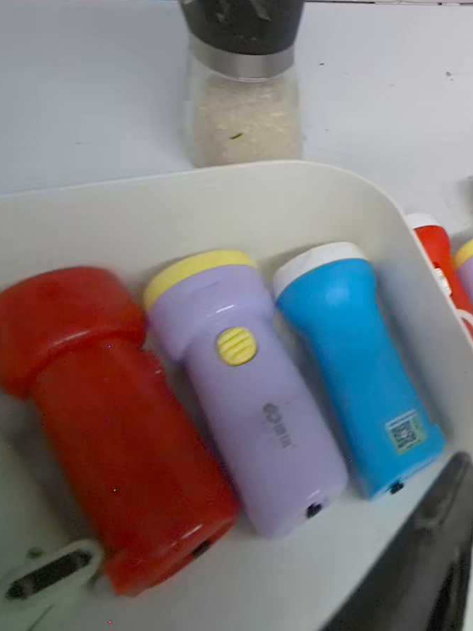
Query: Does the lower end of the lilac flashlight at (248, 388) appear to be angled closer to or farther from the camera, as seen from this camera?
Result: closer to the camera
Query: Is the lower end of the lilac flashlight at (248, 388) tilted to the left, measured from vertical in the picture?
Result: no
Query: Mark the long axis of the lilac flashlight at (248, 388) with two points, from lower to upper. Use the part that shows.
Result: (306, 520) and (190, 256)
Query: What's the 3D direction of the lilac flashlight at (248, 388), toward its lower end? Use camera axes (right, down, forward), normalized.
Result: [0.36, 0.81, -0.45]
